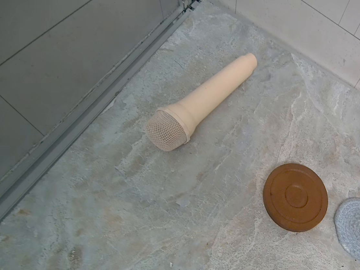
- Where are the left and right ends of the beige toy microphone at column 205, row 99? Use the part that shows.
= column 154, row 144 and column 254, row 56
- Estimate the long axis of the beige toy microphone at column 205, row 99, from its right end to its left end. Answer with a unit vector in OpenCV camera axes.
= x=-0.64, y=0.61, z=-0.47
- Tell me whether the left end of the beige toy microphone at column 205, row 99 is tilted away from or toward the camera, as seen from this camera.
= toward
